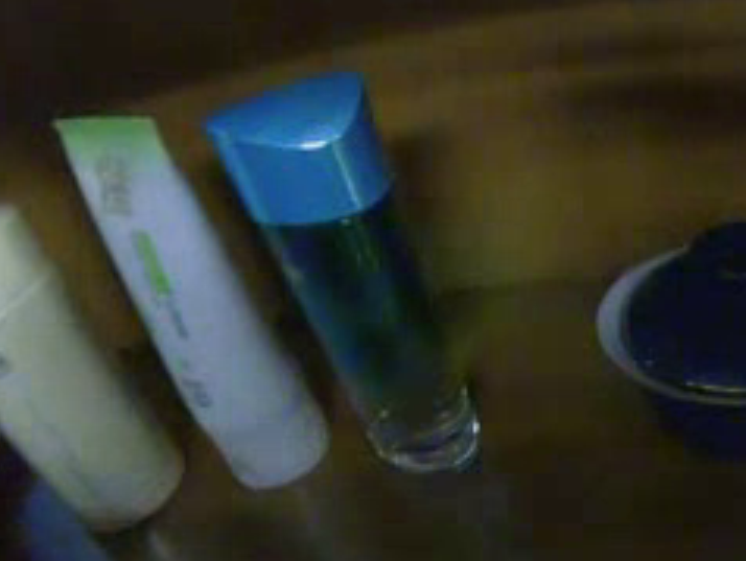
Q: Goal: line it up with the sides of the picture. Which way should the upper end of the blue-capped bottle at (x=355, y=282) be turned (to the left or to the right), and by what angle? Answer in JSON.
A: {"turn": "right", "degrees": 22}
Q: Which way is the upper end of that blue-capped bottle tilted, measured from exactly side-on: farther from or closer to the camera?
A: Closer.
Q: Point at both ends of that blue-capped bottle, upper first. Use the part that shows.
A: (x=279, y=86) and (x=441, y=480)
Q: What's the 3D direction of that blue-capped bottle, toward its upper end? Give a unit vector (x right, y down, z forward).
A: [-0.28, -0.78, -0.56]
